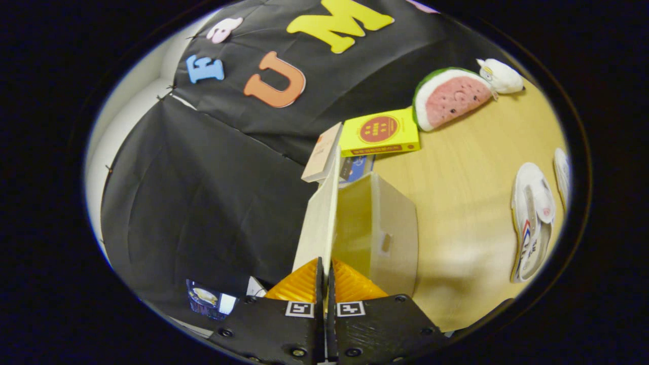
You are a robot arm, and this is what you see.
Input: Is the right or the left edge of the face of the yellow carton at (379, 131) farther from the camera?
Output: The left edge
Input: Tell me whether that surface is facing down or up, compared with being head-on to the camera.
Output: Up
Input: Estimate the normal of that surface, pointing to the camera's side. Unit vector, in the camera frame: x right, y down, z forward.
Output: x=-0.57, y=-0.35, z=-0.74
